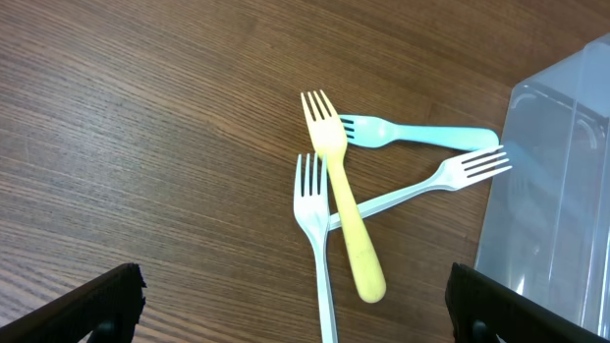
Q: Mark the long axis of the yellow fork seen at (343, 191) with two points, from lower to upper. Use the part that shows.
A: (373, 302) and (316, 89)
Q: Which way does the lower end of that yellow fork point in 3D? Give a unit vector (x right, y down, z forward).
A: [0.26, 0.97, -0.02]
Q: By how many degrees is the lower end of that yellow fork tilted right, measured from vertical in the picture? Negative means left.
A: 15
